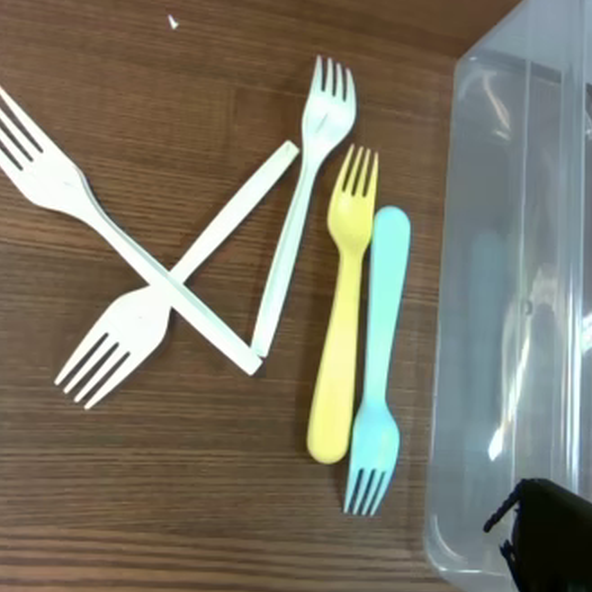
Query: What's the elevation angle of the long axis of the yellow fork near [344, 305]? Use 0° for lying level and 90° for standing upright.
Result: 1°
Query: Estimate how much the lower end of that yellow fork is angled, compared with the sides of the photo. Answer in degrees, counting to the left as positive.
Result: 6
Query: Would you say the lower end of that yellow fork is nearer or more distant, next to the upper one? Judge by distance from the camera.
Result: nearer
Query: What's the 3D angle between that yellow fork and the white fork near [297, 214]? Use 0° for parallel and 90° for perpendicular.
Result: 10°
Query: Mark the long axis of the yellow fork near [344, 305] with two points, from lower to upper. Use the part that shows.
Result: [328, 463] and [359, 147]
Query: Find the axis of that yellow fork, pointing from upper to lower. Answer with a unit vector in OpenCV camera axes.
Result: x=-0.11, y=0.97, z=-0.23
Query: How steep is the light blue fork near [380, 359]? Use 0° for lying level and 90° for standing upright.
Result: 2°
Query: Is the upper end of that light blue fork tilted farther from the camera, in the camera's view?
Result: yes
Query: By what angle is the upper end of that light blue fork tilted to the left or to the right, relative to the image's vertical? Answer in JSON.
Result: {"direction": "right", "degrees": 5}
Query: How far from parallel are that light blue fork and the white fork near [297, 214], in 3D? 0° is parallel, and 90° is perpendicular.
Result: 10°
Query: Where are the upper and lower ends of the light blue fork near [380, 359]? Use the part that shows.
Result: [392, 207] and [366, 516]
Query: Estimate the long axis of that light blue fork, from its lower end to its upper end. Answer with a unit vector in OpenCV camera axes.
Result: x=0.11, y=-0.96, z=0.25
